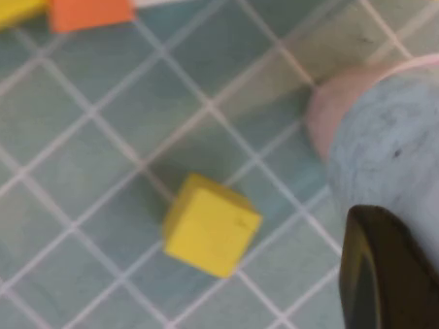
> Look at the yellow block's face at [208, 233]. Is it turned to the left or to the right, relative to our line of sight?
Right
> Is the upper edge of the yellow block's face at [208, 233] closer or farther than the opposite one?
Closer
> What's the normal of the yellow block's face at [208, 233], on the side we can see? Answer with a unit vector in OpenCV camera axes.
[0.17, 0.18, -0.97]
